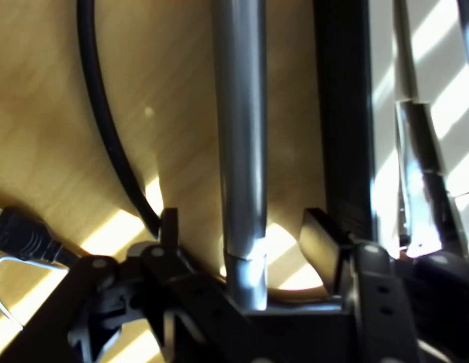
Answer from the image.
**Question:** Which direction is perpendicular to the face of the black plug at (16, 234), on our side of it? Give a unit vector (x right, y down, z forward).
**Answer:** [0.25, -0.15, -0.96]

